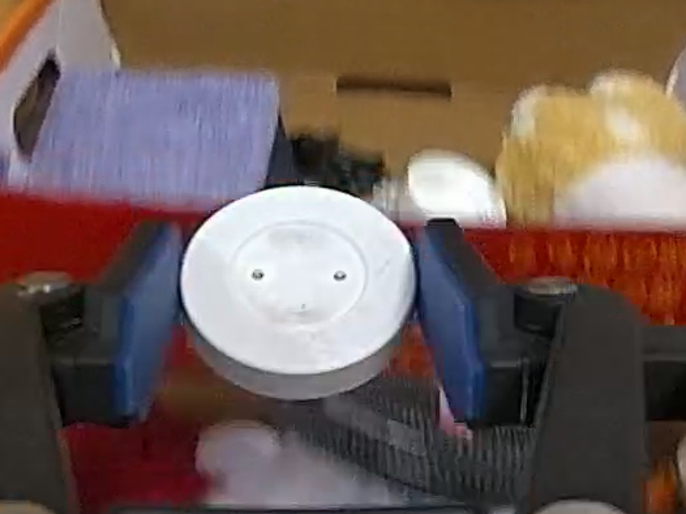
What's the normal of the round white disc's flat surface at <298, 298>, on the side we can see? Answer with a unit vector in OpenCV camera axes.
(0.04, -0.54, -0.84)
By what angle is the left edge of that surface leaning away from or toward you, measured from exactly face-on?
Toward by 1 degree
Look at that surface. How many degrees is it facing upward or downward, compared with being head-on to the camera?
Up by 31 degrees
